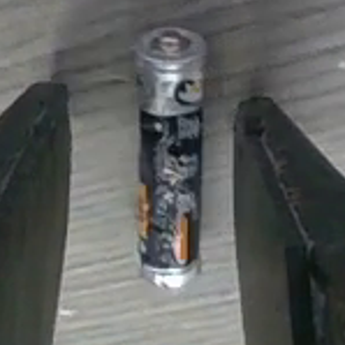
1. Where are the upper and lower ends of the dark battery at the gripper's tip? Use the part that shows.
(172, 28) and (168, 288)
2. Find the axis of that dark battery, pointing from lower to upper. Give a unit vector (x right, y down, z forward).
[0.01, -0.85, -0.52]
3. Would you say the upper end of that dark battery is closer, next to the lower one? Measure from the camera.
yep
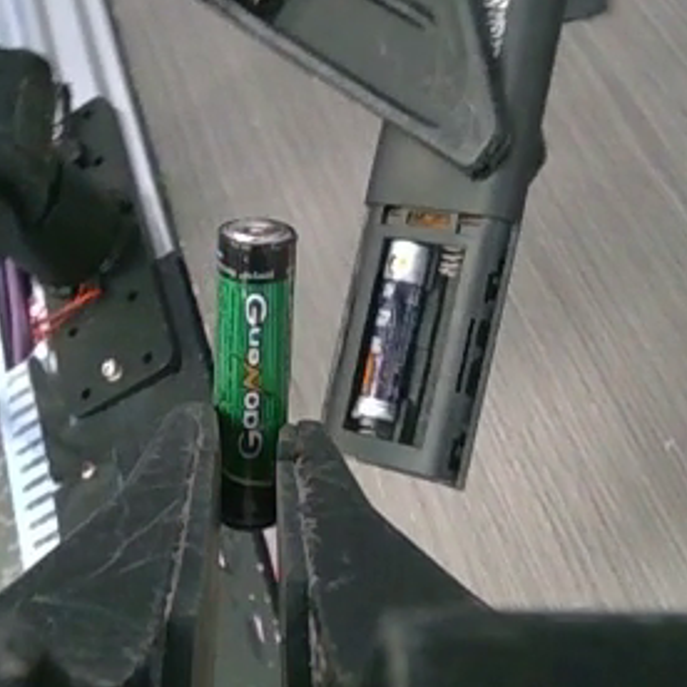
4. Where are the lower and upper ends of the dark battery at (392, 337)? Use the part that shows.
(373, 435) and (411, 240)
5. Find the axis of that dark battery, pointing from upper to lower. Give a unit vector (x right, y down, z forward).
[-0.19, 0.98, -0.05]
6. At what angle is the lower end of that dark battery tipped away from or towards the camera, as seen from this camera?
4° towards the camera
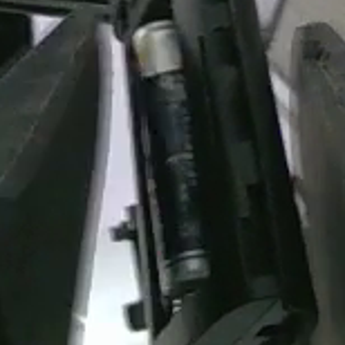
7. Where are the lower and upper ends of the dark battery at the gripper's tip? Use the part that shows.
(188, 292) and (155, 22)
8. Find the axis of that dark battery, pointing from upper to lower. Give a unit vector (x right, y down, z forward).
[0.12, 0.92, -0.39]
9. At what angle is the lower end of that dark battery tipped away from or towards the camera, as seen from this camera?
24° towards the camera
